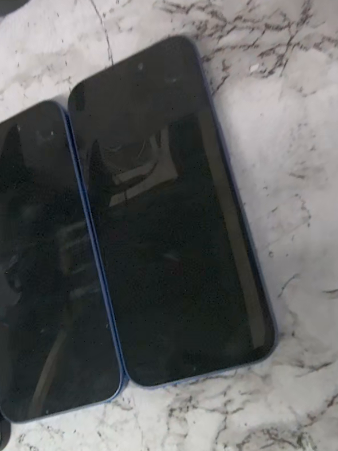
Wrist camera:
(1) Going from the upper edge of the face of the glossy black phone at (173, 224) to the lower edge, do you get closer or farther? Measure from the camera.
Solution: closer
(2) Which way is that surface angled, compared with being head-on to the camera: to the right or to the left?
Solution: left
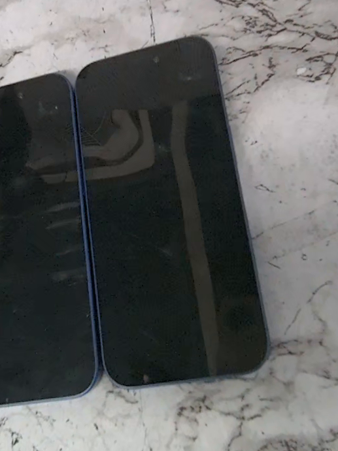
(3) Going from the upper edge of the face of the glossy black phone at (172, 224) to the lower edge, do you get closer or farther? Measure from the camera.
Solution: closer
